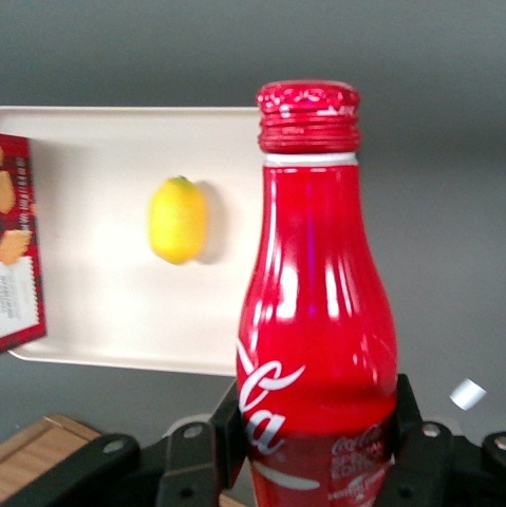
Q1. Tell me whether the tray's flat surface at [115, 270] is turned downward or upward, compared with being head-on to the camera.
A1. downward

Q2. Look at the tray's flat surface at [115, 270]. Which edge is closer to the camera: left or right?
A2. the right edge

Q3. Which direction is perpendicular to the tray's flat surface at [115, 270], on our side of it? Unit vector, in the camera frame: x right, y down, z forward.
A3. x=-0.30, y=0.11, z=-0.95

